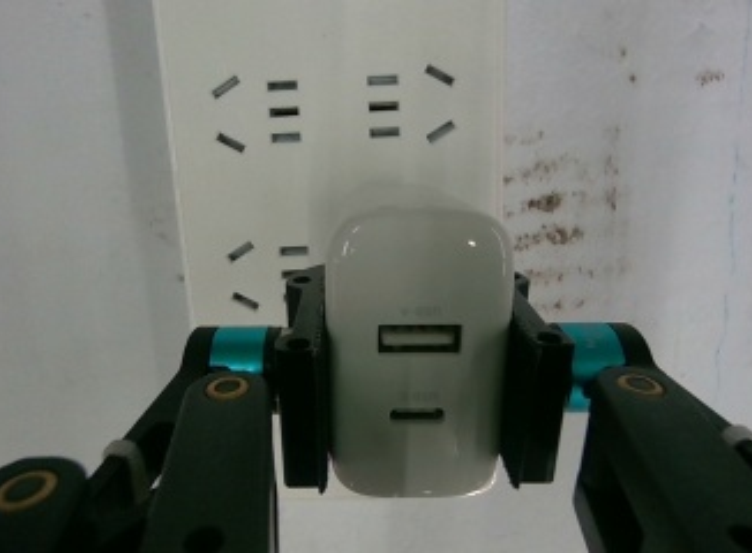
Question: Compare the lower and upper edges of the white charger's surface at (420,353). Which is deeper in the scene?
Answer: lower

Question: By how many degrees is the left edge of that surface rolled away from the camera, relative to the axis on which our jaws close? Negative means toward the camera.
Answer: 1

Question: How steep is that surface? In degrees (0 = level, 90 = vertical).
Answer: 1 deg

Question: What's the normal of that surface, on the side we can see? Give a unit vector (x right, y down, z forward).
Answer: (0.04, 0.20, -0.98)

